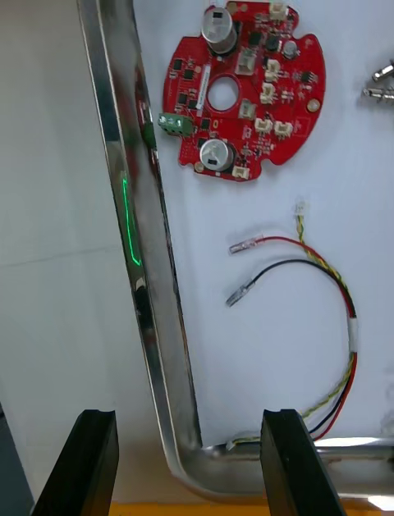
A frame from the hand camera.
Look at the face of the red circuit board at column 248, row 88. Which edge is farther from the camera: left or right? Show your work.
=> Normal (right, down, forward): (-0.33, 0.18, -0.93)
Result: left
